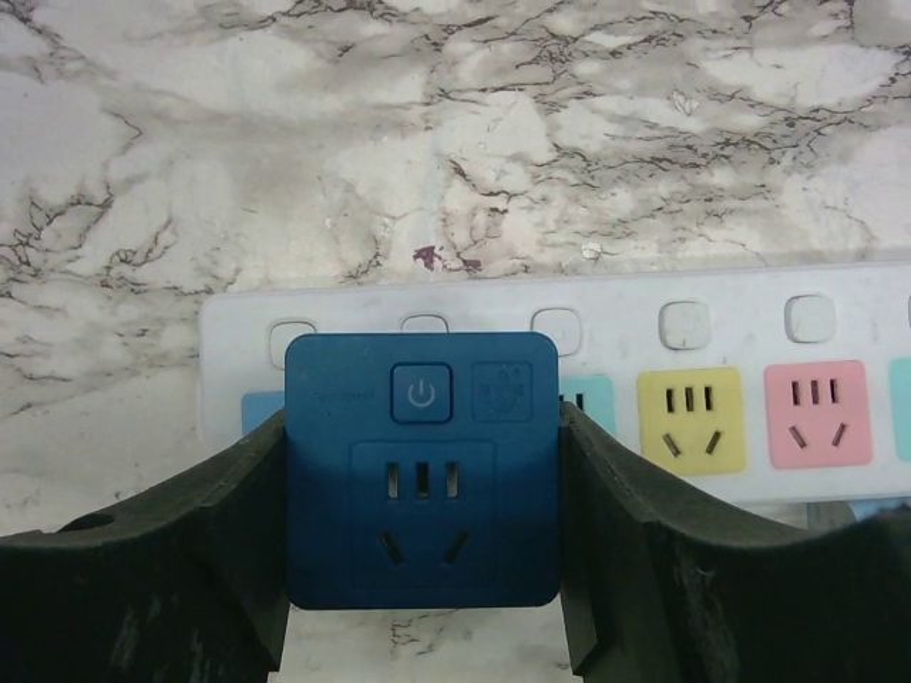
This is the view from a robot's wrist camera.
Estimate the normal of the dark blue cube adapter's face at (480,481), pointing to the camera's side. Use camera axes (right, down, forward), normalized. (0.05, -0.05, -1.00)
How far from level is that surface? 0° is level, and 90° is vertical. 2 degrees
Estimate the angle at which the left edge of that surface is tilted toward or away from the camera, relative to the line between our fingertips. 4 degrees toward the camera
